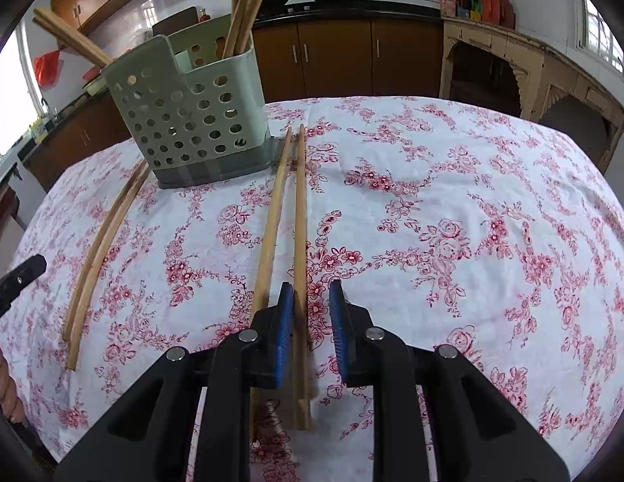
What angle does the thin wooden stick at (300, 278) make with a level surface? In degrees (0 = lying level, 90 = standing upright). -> 0°
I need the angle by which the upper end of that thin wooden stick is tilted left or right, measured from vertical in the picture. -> 0°
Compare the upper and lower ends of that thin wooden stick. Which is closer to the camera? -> lower
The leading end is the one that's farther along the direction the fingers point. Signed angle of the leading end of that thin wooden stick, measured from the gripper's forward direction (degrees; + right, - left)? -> -2
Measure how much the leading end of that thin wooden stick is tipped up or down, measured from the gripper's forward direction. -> 36° up
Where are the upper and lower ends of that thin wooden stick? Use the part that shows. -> (302, 124) and (301, 429)
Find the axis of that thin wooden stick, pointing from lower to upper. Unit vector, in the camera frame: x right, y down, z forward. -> [-0.02, -0.81, 0.59]
